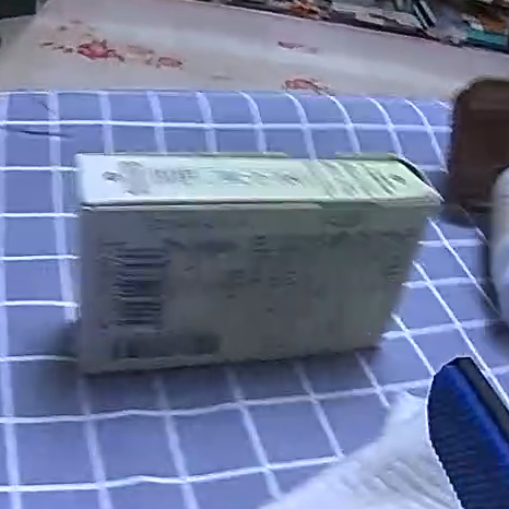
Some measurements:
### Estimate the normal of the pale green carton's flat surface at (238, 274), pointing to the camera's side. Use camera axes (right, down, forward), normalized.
x=0.27, y=0.61, z=-0.75

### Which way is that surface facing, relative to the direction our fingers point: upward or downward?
down

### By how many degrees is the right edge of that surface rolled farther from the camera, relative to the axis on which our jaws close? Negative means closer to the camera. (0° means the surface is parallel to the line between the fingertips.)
11

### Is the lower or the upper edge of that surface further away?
lower

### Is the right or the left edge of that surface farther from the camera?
right

